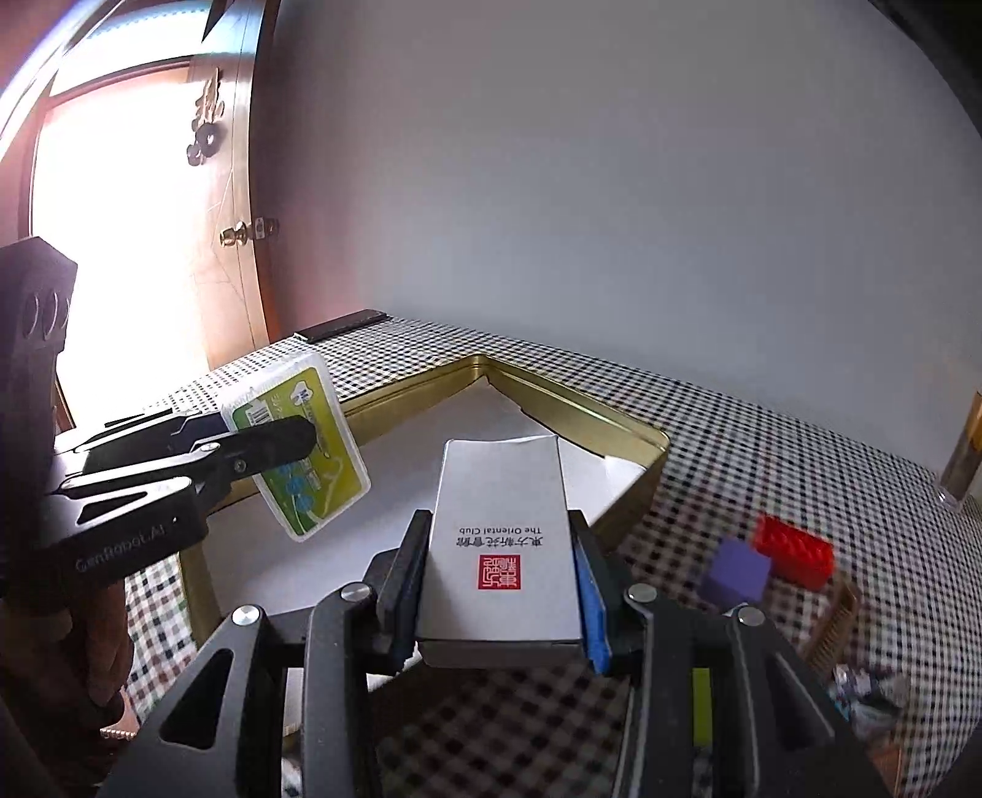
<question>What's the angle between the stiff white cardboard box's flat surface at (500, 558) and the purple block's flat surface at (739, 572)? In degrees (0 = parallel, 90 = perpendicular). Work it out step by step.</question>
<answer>Normal (right, down, forward): x=-0.04, y=-0.82, z=-0.57
Other normal: x=-0.03, y=-0.89, z=-0.46
Result: 7°</answer>
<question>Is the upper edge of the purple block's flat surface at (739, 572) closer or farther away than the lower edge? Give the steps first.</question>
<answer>Normal (right, down, forward): x=-0.03, y=-0.89, z=-0.46
Result: farther away</answer>
